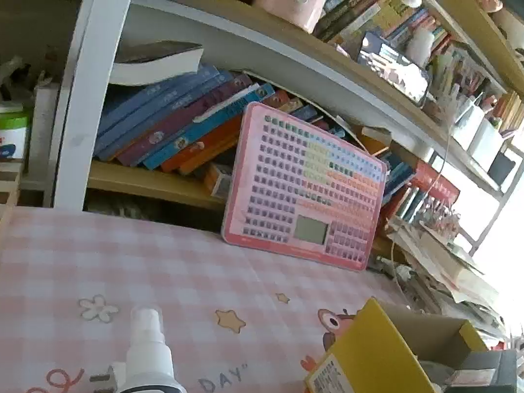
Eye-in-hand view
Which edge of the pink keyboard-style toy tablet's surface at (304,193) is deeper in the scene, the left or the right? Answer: Right
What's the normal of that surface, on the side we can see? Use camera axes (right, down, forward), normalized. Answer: (0.53, 0.07, -0.85)
